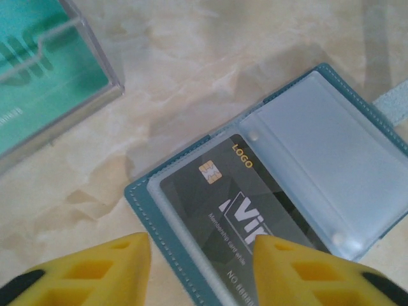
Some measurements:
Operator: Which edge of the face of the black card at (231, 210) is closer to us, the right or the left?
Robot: Left
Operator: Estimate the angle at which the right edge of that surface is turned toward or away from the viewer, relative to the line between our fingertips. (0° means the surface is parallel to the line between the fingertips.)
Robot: 6 degrees away
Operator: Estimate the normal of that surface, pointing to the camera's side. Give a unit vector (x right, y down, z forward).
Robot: (0.12, -0.35, -0.93)
